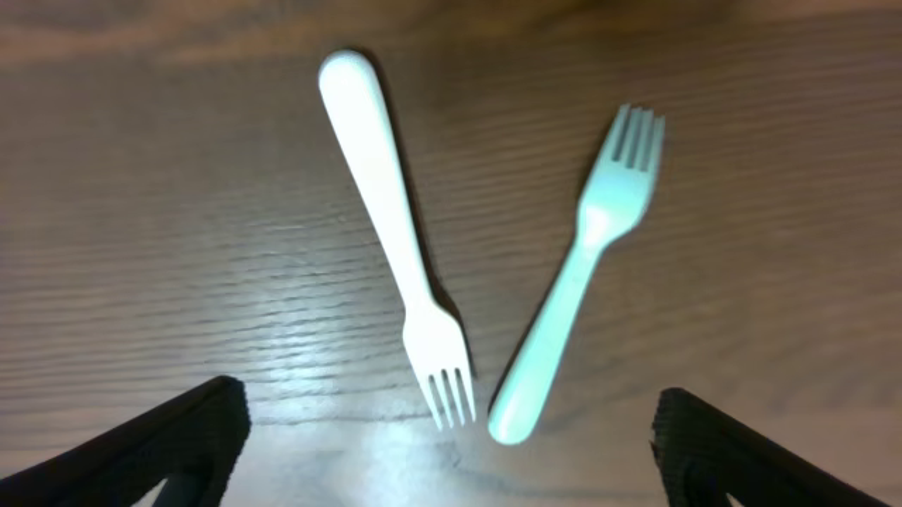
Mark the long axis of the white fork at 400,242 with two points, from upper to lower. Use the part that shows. 337,52 and 460,425
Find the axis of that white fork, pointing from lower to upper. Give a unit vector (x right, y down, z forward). x=-0.28, y=-0.92, z=-0.27
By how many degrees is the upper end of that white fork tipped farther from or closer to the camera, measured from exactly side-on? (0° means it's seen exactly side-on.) closer to the camera by 15 degrees
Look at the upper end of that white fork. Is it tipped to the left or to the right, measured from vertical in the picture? to the left
